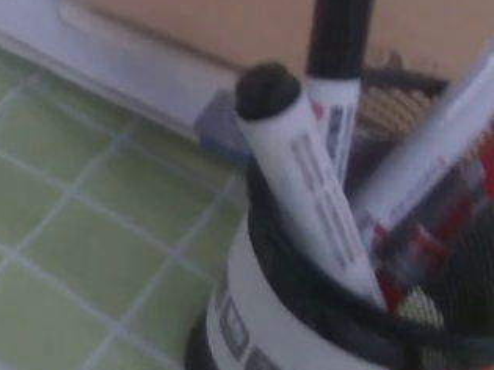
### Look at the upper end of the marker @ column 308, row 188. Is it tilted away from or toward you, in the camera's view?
toward

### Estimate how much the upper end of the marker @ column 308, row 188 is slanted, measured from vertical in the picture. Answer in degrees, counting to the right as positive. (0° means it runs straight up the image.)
-25

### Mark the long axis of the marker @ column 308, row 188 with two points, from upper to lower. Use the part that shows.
column 252, row 68 and column 366, row 311

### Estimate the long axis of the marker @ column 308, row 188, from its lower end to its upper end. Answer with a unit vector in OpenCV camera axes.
[-0.37, -0.75, -0.54]

